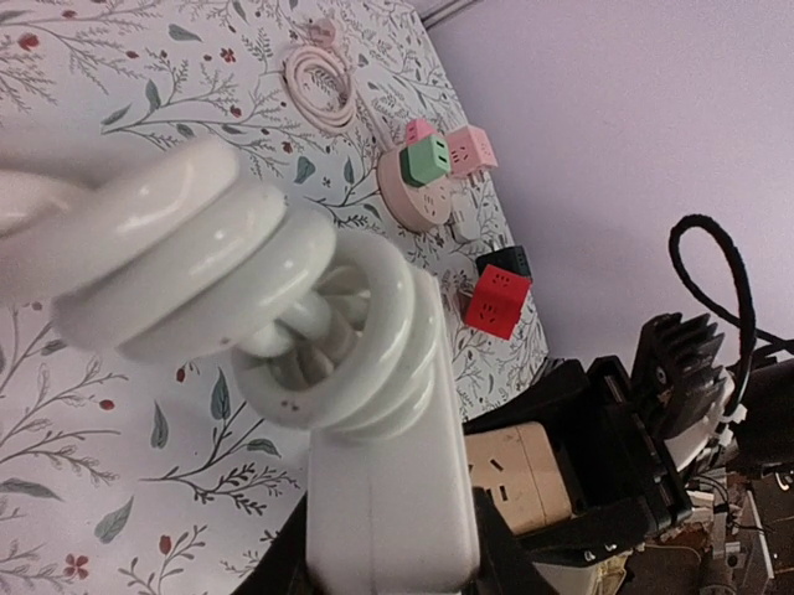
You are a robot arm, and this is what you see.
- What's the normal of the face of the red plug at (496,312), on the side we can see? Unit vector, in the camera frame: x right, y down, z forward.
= (-0.33, 0.39, -0.86)
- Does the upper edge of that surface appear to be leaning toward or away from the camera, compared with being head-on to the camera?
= toward
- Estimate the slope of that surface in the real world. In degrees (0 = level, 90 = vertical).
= 81°
